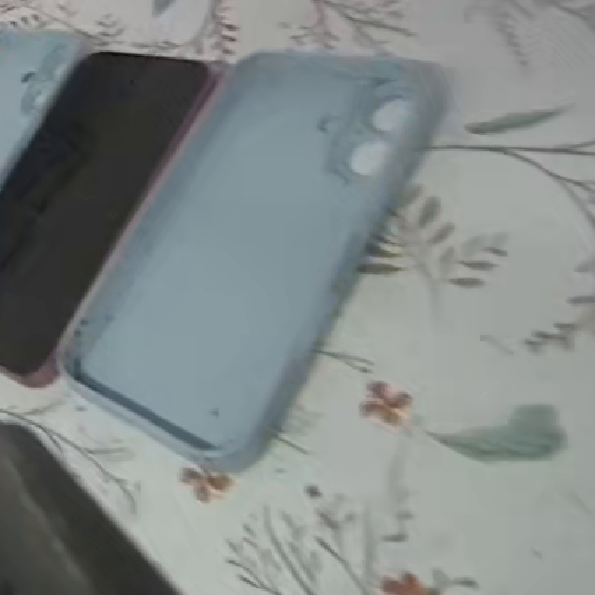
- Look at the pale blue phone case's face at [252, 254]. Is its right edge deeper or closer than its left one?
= closer
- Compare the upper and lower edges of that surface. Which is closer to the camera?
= lower
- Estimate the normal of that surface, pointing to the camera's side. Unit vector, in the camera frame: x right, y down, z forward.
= x=-0.38, y=-0.53, z=-0.76
